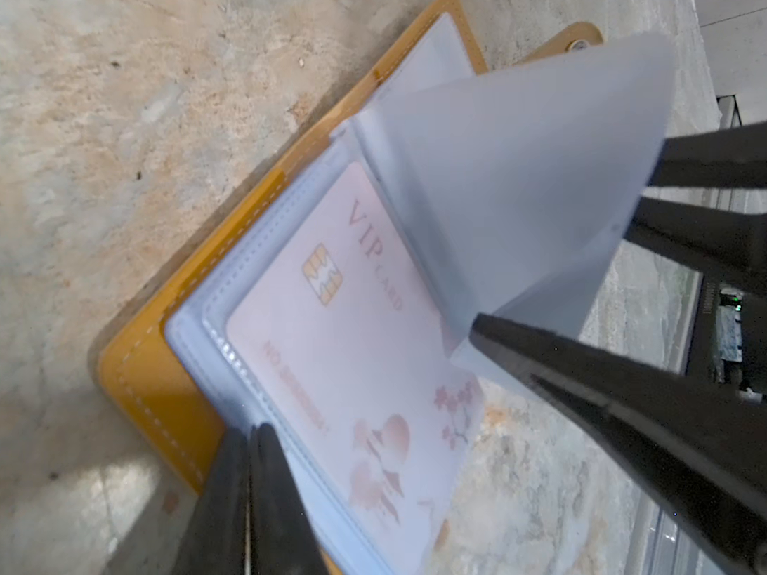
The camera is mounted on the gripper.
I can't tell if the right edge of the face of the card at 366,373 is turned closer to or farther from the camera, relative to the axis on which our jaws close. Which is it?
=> Farther from the camera.
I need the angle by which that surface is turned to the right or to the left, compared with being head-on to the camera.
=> 50° to the right.
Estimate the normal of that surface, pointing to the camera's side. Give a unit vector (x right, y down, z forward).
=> (0.79, 0.04, -0.62)
